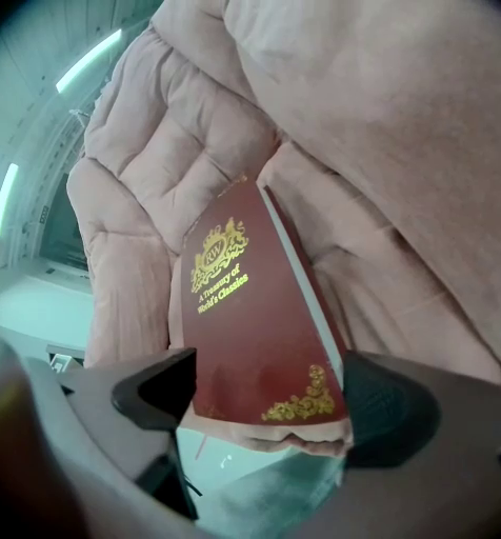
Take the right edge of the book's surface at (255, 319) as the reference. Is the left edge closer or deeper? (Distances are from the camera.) Deeper.
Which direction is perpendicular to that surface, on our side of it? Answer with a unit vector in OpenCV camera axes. x=-0.68, y=-0.26, z=-0.69
